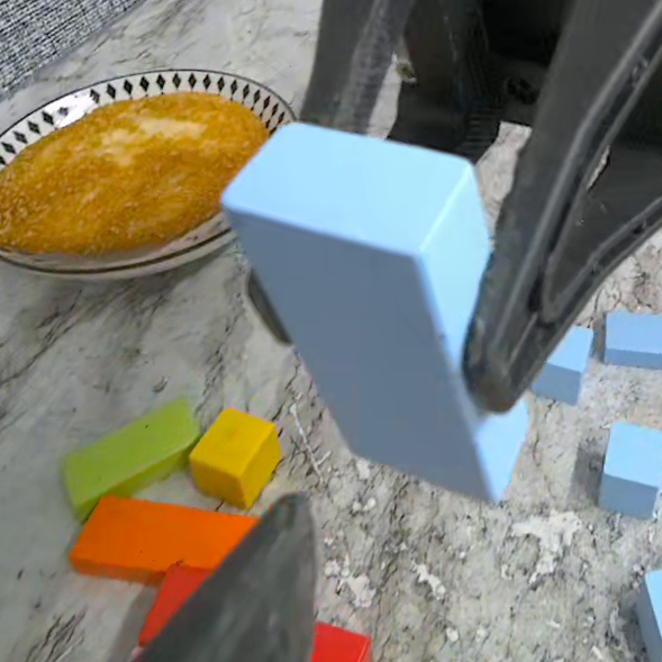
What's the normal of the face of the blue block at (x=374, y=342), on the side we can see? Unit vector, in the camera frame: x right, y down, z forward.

x=-0.48, y=0.76, z=-0.44

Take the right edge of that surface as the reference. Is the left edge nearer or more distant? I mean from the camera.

more distant

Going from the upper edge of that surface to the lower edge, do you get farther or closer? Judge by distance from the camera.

farther

